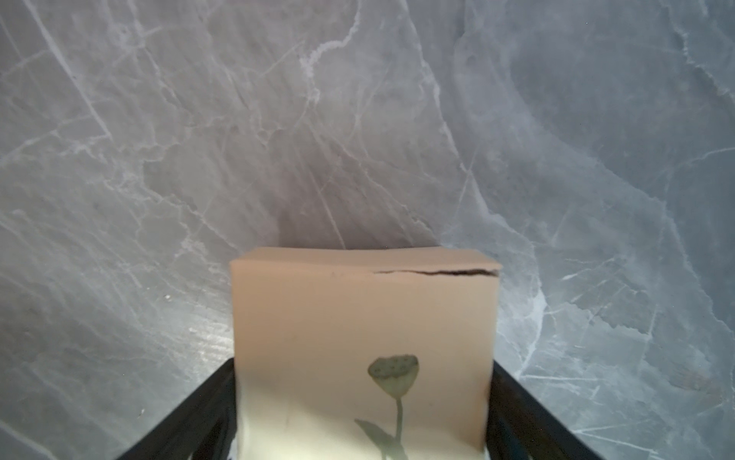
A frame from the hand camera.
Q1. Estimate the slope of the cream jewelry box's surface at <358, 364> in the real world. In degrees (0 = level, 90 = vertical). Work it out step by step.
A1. Normal (right, down, forward): x=0.00, y=0.08, z=-1.00
Up: x=0.23, y=0.16, z=-0.96
Result: 14 deg.

